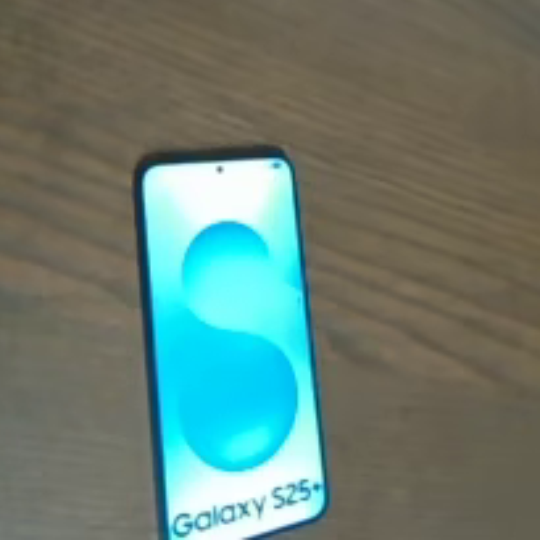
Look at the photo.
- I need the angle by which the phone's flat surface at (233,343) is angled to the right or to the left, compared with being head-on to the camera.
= right by 24 degrees
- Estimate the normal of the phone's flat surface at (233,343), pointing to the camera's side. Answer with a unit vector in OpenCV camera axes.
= [0.45, -0.01, -0.89]
